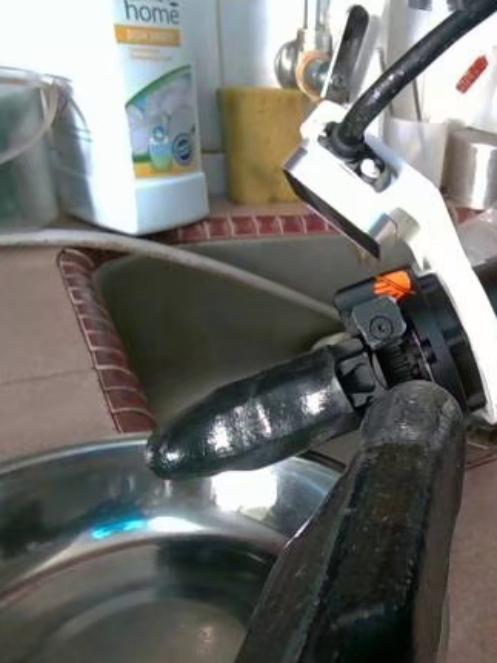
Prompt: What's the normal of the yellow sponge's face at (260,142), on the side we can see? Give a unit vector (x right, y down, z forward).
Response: [0.31, 0.35, -0.89]

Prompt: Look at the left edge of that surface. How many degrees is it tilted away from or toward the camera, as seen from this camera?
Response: toward the camera by 19°

